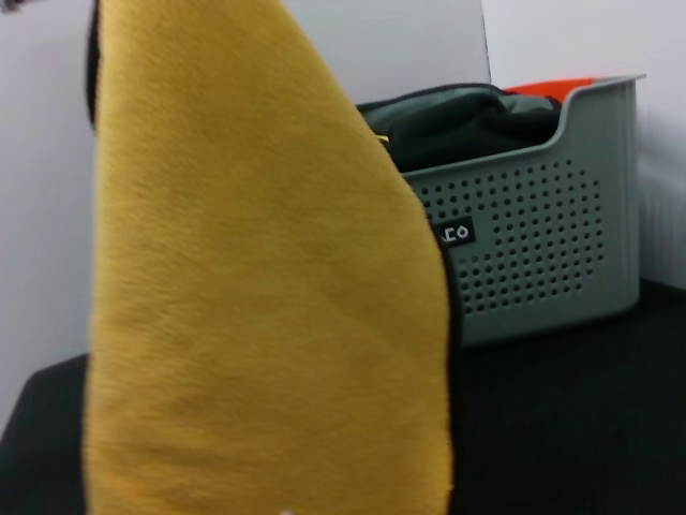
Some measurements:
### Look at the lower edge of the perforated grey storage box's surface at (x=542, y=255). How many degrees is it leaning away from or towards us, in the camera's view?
20 degrees away from us

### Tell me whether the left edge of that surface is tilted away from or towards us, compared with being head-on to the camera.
towards us

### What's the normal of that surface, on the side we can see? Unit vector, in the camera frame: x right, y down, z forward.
[0.16, 0.30, -0.94]

